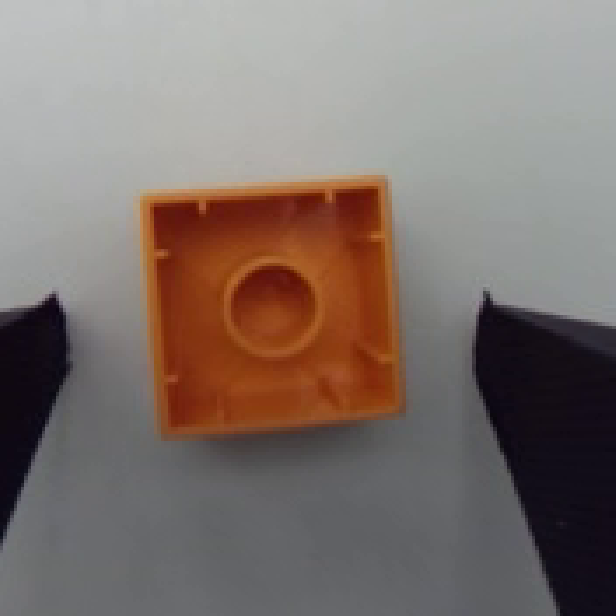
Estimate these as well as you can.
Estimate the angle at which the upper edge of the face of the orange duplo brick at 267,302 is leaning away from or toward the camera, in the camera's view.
6° toward

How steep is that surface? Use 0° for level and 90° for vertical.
2°

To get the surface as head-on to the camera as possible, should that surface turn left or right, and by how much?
turn it 6° left

